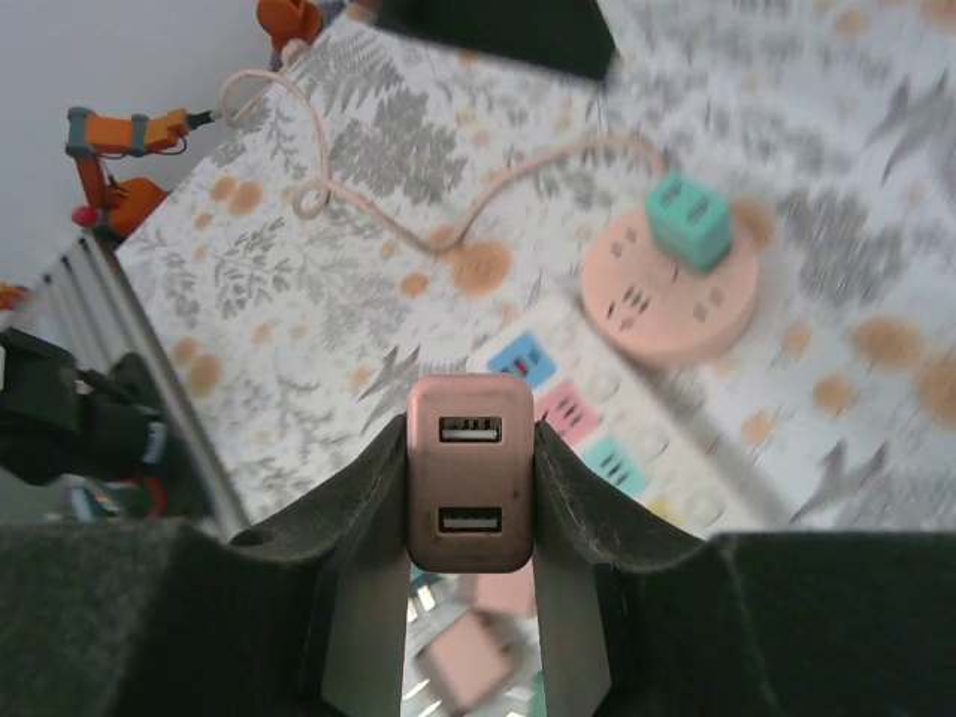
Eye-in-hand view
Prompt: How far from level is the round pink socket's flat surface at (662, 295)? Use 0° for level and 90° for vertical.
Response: 1°

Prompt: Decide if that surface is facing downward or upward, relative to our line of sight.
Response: up

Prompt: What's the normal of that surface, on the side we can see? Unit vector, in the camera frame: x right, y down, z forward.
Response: x=-0.38, y=-0.34, z=-0.86

